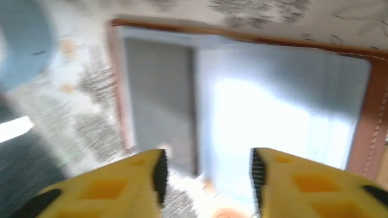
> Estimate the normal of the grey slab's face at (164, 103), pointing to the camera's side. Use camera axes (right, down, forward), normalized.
x=-0.56, y=0.42, z=-0.72
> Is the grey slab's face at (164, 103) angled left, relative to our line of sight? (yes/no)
Yes
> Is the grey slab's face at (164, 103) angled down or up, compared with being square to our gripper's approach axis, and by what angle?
6 deg up
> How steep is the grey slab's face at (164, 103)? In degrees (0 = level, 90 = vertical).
2 deg
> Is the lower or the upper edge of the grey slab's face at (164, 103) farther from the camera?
Lower
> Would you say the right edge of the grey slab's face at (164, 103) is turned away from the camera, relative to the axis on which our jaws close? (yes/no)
No
